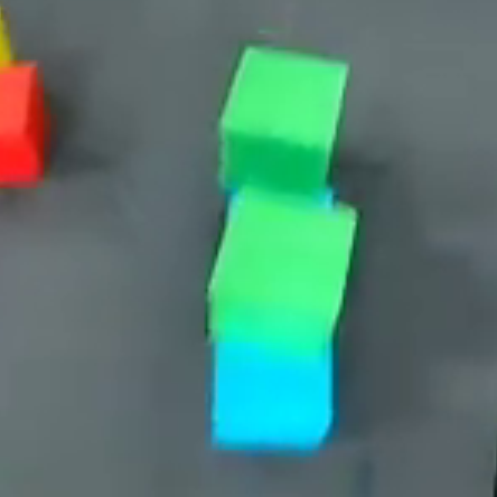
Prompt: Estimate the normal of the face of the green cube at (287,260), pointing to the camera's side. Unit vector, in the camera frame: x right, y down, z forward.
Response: x=0.04, y=-0.44, z=-0.90

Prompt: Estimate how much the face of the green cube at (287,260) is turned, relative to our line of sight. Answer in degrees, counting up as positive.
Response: 25

